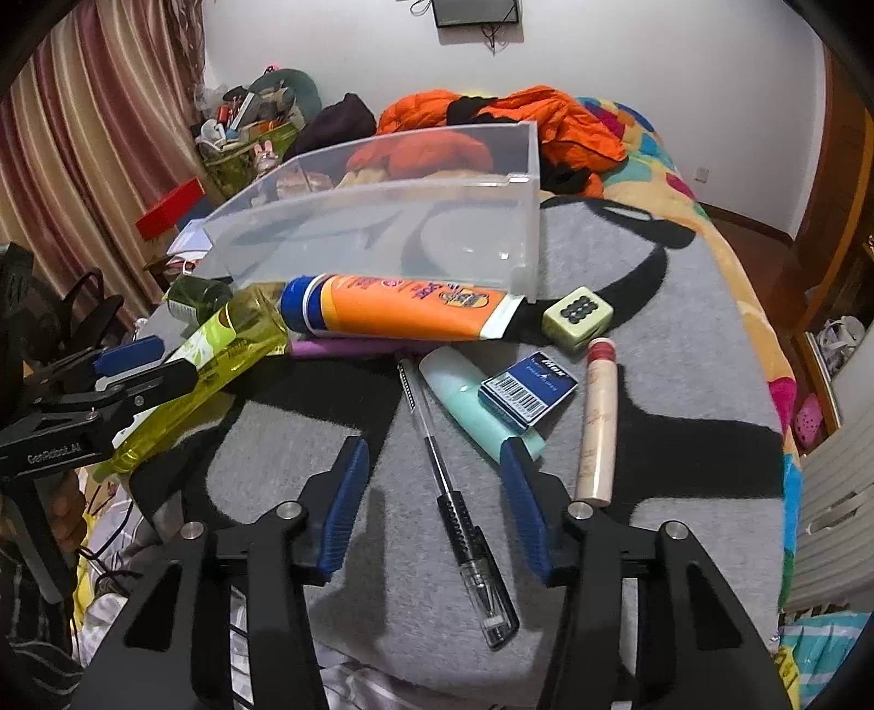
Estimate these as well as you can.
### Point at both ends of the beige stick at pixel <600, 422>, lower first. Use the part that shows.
<592, 505> and <601, 337>

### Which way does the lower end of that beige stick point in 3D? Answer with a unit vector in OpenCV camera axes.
[-0.28, 0.79, -0.55]

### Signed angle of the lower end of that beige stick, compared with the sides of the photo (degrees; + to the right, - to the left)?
-3

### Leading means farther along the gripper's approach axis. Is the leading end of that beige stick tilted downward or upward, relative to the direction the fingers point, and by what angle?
up by 42°

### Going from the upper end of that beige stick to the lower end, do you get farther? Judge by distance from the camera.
nope

